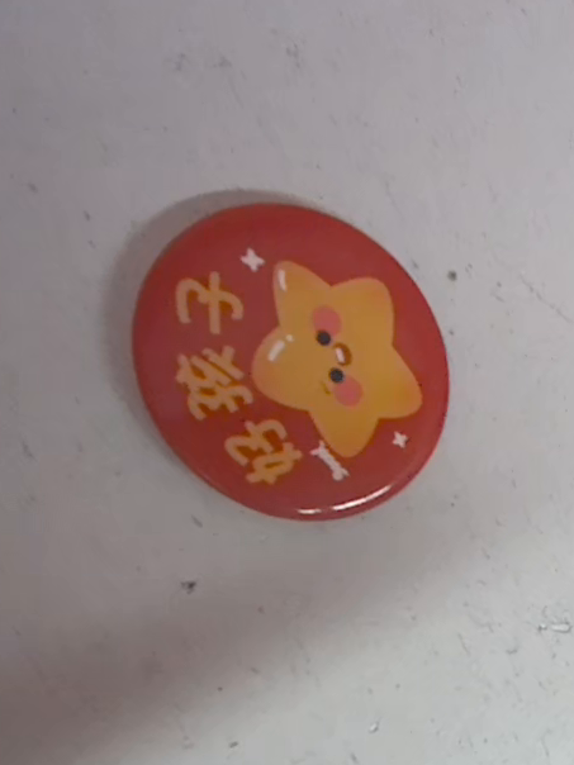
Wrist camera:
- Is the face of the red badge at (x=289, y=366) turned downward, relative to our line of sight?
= Nope.
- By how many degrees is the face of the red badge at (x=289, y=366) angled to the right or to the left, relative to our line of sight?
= Right by 12°.
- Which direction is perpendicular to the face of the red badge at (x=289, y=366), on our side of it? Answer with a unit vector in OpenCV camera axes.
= [0.20, -0.17, -0.97]
